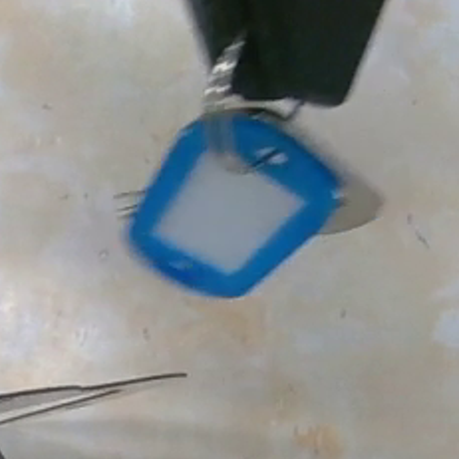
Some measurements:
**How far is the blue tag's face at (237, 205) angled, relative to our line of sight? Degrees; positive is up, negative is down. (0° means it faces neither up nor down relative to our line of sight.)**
-43

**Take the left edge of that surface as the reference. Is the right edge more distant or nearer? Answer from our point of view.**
nearer

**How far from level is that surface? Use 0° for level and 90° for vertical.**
59 degrees

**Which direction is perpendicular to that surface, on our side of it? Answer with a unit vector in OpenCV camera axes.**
x=-0.12, y=0.70, z=-0.70

